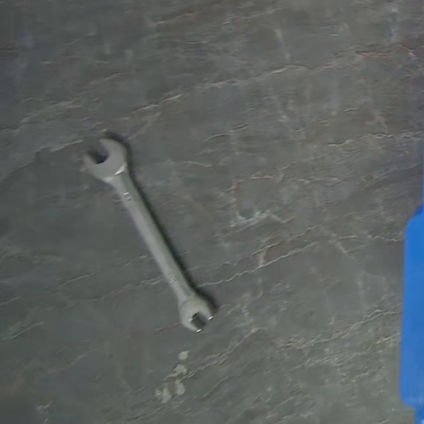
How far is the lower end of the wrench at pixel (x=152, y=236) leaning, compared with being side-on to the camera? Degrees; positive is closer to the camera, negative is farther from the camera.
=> 3
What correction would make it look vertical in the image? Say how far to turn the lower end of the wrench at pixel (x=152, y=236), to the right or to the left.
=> Turn it 30° left
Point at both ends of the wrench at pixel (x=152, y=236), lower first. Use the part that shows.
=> (x=204, y=327) and (x=97, y=139)
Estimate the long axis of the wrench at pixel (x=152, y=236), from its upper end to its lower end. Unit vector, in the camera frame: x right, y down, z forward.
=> x=0.47, y=0.88, z=-0.04
